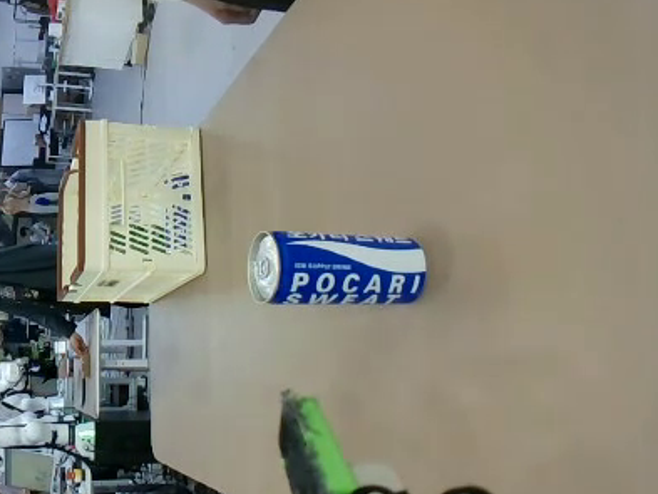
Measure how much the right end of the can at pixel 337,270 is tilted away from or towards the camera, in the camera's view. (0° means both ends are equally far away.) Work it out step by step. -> Ends: right 426,273; left 248,267
Axis, left to right (right, down, forward): (0.88, 0.04, 0.47)
Result: 29° away.
